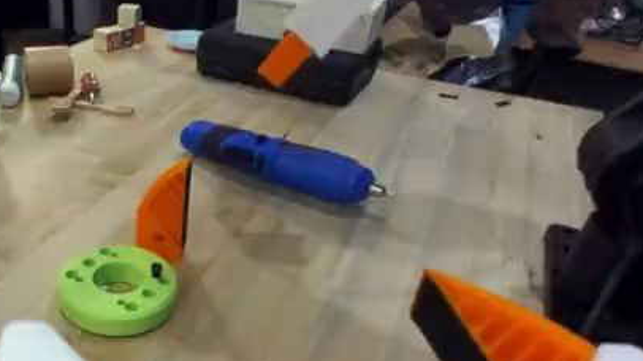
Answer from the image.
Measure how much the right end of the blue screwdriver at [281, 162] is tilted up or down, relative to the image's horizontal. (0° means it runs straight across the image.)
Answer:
Down by 18°.
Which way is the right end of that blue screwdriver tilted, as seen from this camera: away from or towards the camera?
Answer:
Towards the camera.
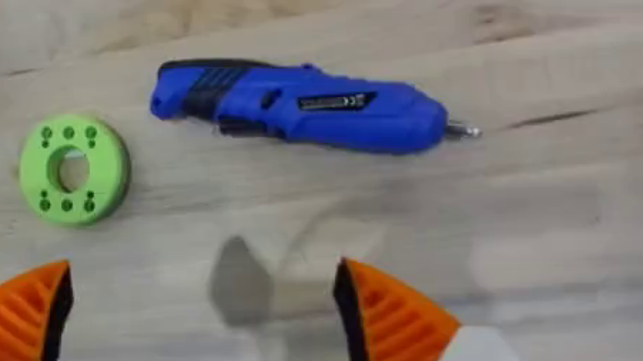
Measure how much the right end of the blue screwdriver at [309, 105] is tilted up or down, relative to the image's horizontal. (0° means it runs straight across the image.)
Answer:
Down by 9°.
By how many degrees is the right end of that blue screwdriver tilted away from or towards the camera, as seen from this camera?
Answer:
Towards the camera by 7°.
